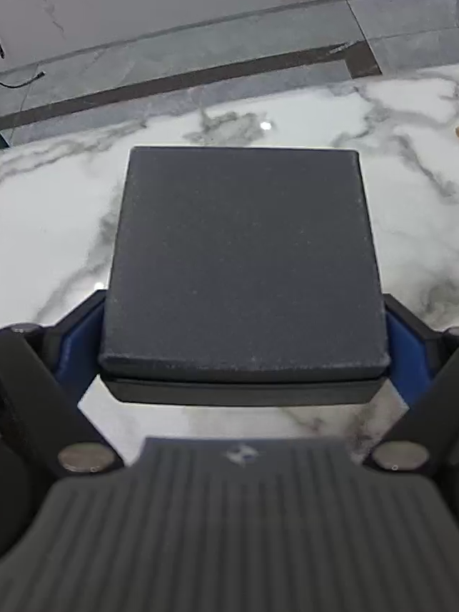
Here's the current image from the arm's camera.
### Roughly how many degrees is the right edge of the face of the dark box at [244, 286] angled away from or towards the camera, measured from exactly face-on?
away from the camera by 1°

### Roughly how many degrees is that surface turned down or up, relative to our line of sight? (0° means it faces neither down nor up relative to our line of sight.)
up by 26°

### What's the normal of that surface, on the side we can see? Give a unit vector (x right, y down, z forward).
(-0.01, -0.40, -0.91)

